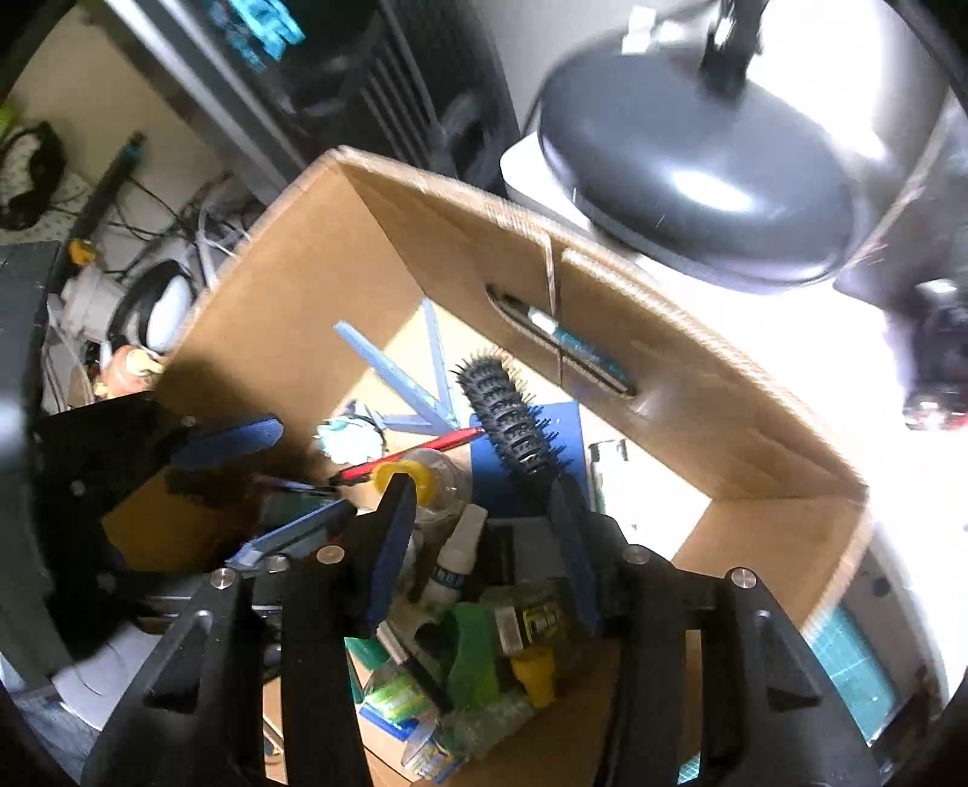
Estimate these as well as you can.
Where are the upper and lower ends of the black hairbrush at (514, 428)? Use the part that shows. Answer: (473, 357) and (554, 498)
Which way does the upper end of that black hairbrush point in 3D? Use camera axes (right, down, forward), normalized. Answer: x=-0.46, y=-0.81, z=0.38
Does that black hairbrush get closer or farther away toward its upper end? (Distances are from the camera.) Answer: farther away
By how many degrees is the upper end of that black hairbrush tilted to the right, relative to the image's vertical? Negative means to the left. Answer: -30
